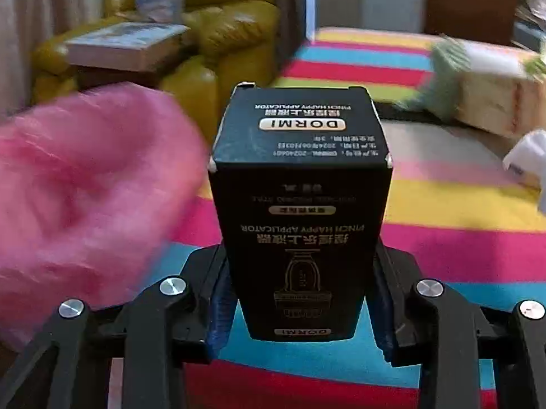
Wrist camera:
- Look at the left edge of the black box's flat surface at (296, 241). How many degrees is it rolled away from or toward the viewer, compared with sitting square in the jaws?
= 1° toward the viewer
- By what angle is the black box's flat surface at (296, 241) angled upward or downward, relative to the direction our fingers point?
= 16° downward
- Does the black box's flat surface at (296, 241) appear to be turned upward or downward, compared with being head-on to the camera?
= downward
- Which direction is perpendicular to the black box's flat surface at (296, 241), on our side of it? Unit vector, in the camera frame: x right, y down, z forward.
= (-0.05, 0.68, -0.73)
